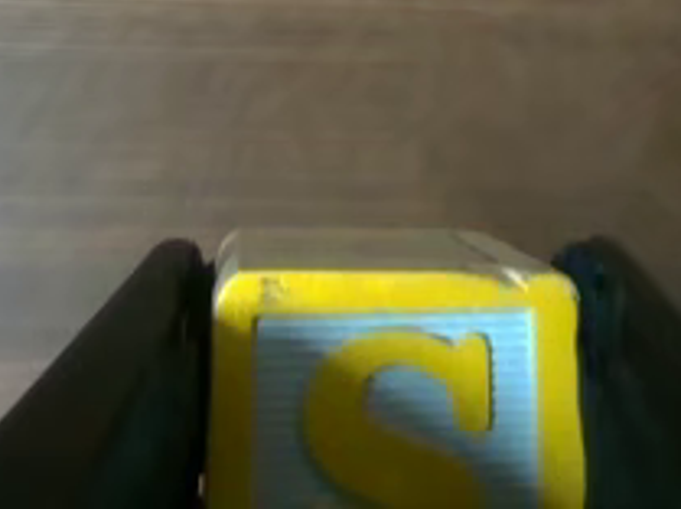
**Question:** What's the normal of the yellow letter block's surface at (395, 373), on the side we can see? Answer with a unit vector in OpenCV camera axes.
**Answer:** (0.06, 0.21, -0.98)

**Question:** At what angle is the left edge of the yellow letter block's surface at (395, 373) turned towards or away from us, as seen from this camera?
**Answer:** 7° towards us.

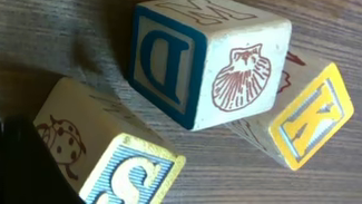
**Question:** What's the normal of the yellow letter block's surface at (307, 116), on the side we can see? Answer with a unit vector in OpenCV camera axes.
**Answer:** (0.64, 0.47, -0.60)

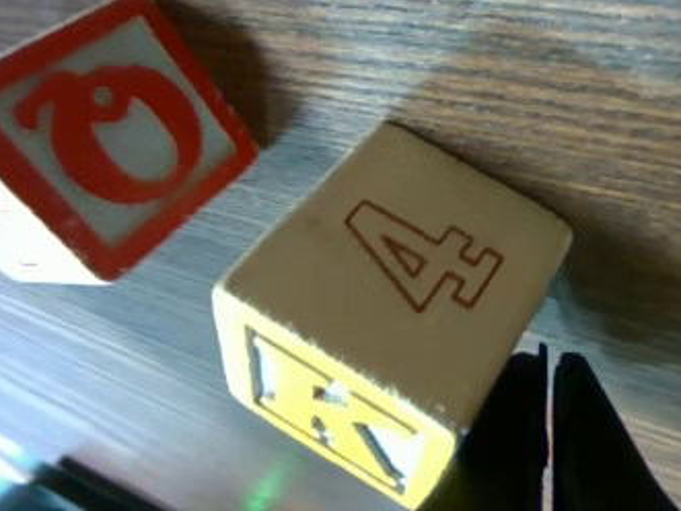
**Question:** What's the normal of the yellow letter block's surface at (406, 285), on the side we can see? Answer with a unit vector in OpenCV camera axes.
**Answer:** (-0.02, -0.47, -0.88)

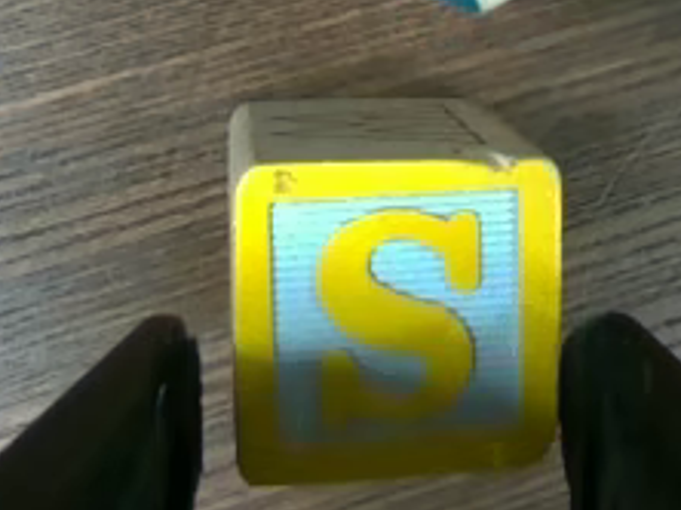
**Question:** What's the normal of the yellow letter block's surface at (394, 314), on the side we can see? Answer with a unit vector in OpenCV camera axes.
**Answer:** (0.09, 0.29, -0.95)

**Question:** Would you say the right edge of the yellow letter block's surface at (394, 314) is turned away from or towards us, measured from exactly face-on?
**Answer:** Away from us.

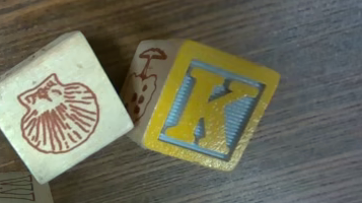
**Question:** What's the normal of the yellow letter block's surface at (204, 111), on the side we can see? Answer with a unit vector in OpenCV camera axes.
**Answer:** (0.45, 0.17, -0.88)

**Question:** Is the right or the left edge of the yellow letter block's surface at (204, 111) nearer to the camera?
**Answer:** The left edge.

